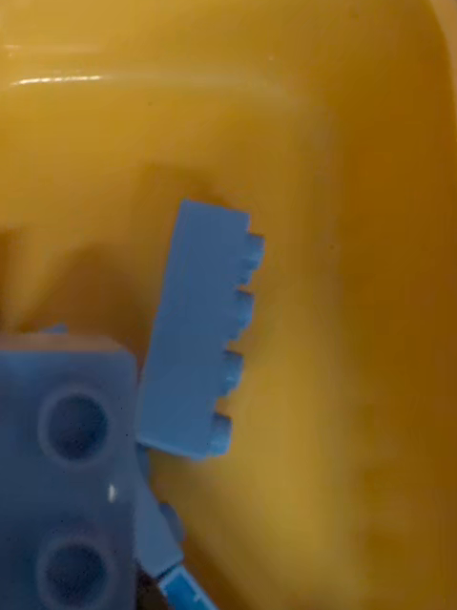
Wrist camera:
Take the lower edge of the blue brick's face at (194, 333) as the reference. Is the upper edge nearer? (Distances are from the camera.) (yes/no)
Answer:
no
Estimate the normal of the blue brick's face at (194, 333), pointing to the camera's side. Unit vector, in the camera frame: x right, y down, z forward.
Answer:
x=0.13, y=-0.22, z=-0.97
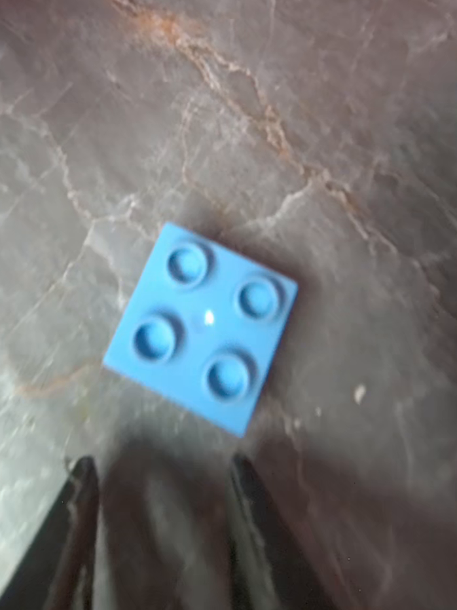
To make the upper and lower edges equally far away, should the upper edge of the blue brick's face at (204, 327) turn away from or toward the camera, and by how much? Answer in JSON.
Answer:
{"turn": "toward", "degrees": 2}
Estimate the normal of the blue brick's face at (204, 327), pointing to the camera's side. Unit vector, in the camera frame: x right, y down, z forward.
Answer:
x=0.14, y=-0.09, z=-0.99
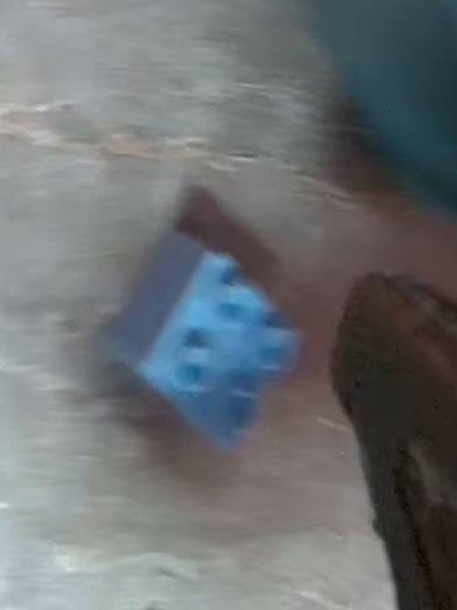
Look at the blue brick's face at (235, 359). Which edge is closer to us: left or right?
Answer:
left
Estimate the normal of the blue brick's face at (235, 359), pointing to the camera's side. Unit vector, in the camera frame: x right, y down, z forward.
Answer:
x=0.57, y=0.24, z=-0.78
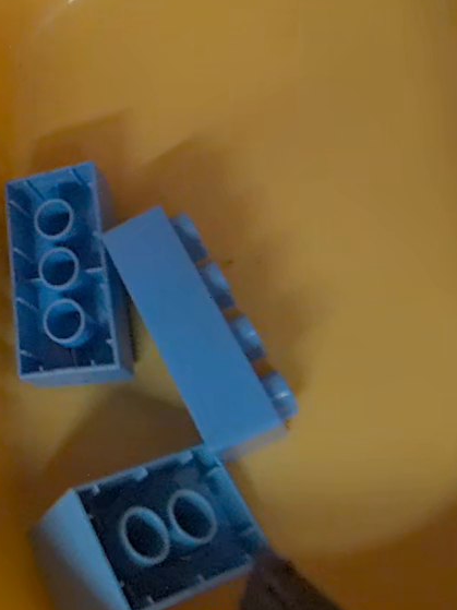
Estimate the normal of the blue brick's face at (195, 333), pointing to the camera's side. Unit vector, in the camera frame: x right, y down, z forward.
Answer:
x=-0.10, y=-0.24, z=-0.97
